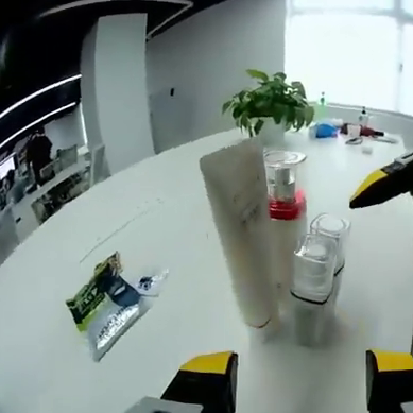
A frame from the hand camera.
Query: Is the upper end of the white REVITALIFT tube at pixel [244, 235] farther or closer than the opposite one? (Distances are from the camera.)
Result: closer
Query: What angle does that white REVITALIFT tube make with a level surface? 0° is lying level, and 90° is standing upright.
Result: 88°
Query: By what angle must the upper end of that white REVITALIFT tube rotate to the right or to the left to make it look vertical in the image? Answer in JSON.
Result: {"turn": "right", "degrees": 10}
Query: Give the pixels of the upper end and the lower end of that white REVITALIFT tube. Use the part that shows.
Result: [231, 142] and [263, 328]
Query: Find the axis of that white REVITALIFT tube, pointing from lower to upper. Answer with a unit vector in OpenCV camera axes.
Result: x=-0.22, y=-0.88, z=-0.41
